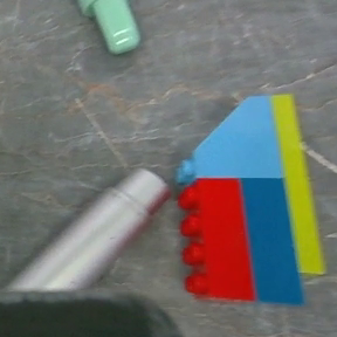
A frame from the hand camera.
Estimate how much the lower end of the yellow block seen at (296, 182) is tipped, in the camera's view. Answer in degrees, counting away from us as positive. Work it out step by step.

Ends: lower (311, 273); upper (283, 95)
Axis, upper to lower (right, down, forward): x=0.05, y=0.96, z=-0.27
Result: -14

